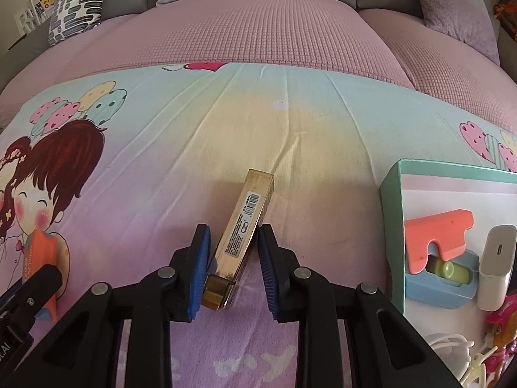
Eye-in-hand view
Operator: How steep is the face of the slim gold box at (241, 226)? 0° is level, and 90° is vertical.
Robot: 3°.
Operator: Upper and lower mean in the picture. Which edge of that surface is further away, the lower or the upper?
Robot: The upper edge.
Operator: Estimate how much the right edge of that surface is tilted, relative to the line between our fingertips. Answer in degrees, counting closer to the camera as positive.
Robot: 5
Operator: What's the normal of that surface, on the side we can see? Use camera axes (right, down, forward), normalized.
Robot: [0.02, -0.46, -0.89]
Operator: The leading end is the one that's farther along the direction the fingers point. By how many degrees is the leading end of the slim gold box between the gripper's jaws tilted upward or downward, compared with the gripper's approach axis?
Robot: Upward by 46°.
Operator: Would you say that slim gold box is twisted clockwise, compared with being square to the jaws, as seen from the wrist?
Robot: Yes.
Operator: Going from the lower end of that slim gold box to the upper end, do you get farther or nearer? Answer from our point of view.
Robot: Farther.
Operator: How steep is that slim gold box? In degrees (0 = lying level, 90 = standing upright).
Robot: 1°.
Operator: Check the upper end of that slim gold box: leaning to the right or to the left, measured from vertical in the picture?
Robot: To the right.
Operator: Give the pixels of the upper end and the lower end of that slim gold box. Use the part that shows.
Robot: (262, 171) and (209, 308)
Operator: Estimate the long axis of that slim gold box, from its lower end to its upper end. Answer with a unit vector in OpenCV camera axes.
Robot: [0.30, -0.85, 0.42]
